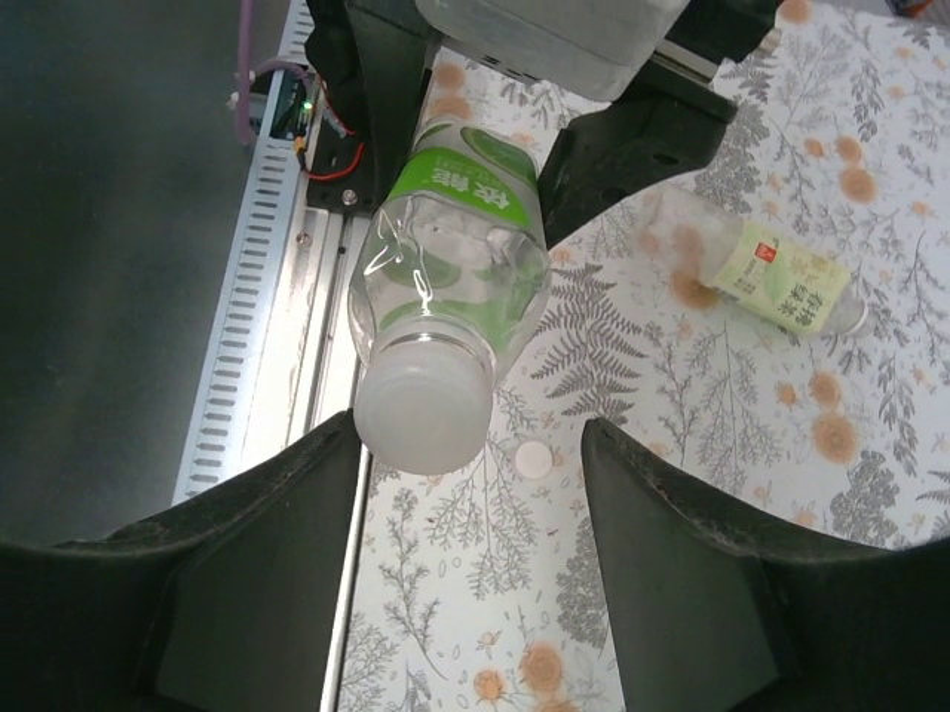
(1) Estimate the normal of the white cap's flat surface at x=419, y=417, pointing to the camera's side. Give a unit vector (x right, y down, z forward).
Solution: (0.00, 0.45, -0.90)
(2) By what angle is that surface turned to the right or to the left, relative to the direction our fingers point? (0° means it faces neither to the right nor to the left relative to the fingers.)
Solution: 1 deg right
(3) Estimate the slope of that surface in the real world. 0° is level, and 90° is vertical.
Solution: 43 deg
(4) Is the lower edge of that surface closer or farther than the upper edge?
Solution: farther
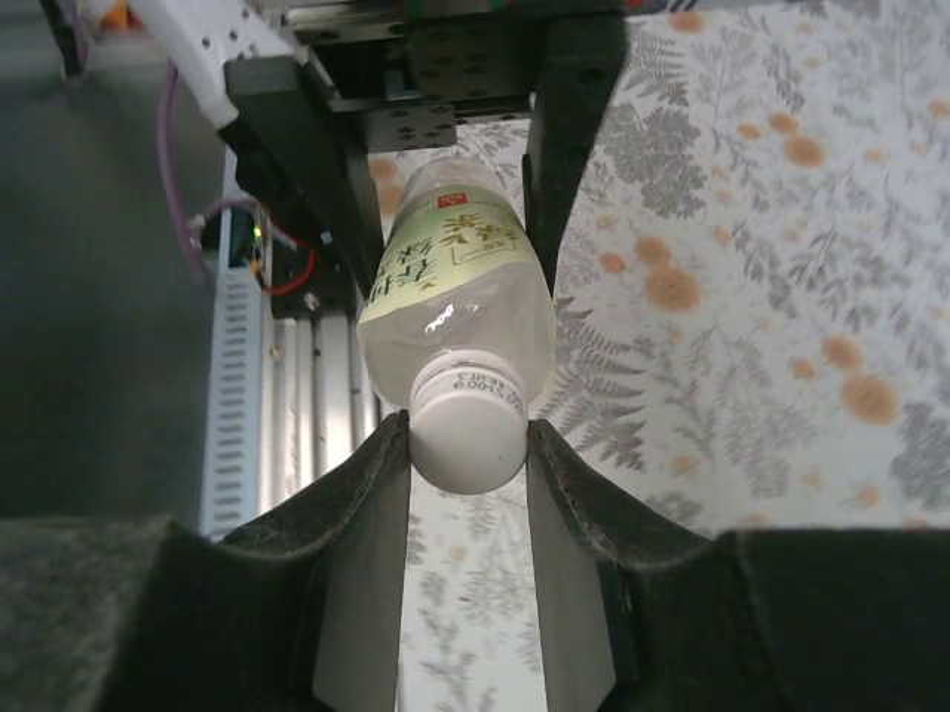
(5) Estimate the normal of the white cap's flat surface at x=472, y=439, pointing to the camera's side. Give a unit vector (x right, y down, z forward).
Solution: (-0.01, 0.34, -0.94)
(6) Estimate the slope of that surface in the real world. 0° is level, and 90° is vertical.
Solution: 46 deg
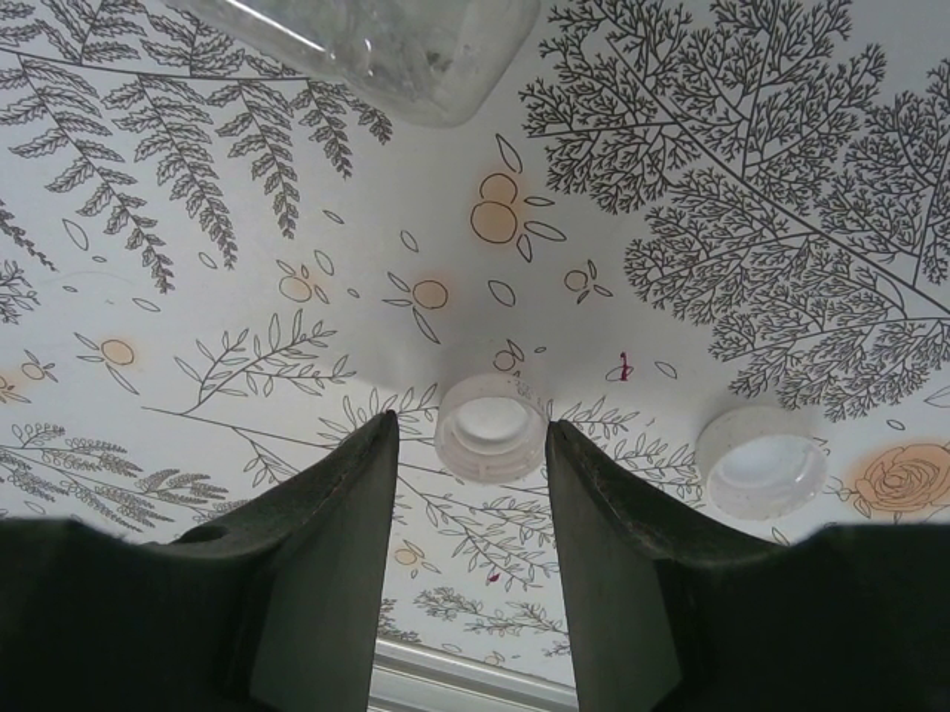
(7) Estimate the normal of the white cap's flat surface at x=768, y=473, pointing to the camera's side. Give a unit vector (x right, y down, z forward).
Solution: (0.04, 0.54, -0.84)
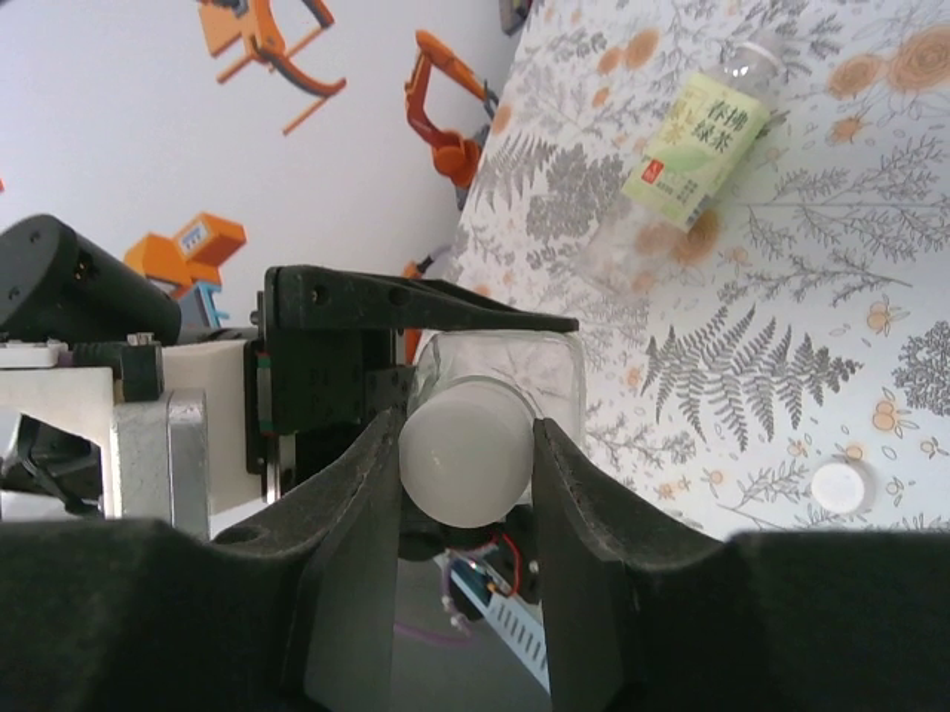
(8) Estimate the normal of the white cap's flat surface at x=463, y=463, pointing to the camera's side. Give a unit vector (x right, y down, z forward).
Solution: (0.00, 0.23, -0.97)
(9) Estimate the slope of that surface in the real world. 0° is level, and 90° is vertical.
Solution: 60 deg
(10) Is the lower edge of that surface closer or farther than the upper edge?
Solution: farther
